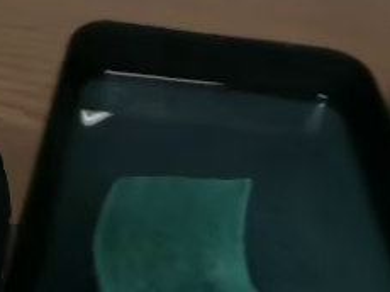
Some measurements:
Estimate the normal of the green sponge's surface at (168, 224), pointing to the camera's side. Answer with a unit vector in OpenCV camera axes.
x=0.15, y=-0.57, z=-0.81
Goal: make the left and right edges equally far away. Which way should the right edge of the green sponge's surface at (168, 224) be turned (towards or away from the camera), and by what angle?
Turn it 8° towards the camera.
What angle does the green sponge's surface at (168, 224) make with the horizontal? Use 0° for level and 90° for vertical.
7°.
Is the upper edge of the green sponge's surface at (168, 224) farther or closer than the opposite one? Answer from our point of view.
Farther.
